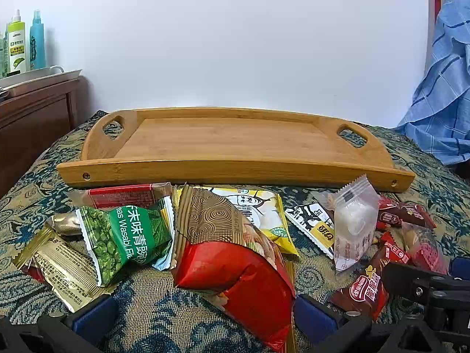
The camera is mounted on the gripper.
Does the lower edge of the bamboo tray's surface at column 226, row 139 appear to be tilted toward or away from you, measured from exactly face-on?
toward

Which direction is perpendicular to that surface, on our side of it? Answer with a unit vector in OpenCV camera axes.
x=0.07, y=-0.91, z=-0.41

